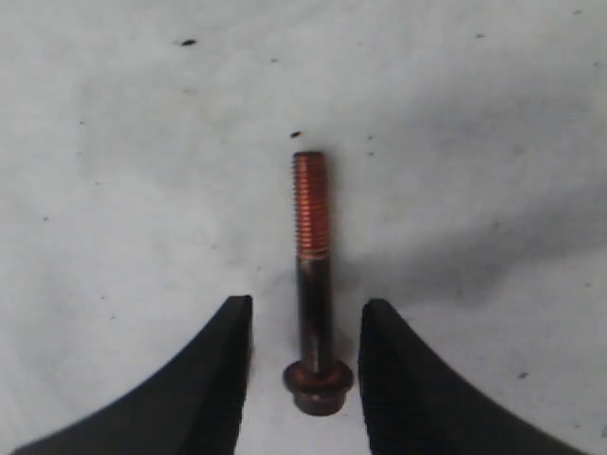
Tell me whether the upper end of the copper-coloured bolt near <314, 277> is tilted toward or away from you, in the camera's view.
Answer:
toward
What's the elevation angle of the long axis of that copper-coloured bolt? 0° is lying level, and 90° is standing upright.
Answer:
6°
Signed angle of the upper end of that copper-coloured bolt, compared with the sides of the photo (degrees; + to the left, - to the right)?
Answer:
2
